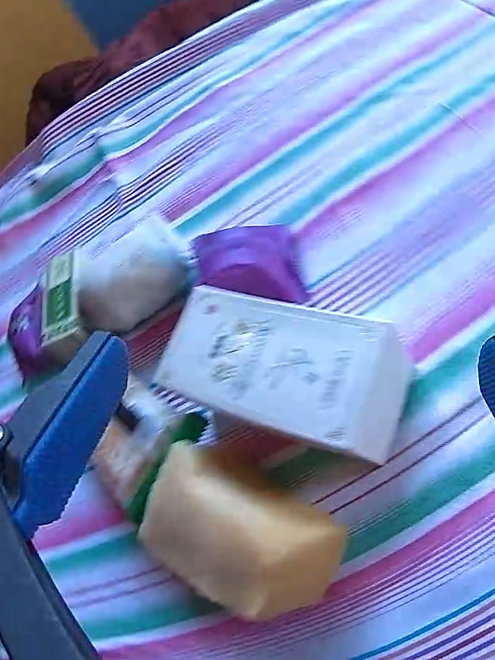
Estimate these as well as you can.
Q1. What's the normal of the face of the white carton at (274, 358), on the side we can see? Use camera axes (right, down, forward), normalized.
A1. (-0.47, -0.40, -0.79)

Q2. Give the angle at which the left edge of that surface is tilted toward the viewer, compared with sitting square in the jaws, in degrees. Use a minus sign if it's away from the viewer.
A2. -22

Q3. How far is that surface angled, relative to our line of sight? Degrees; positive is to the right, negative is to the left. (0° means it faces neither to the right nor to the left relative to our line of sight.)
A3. -27

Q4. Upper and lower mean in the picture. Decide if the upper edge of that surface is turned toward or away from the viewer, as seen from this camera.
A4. away

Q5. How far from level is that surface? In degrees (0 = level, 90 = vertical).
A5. 2°

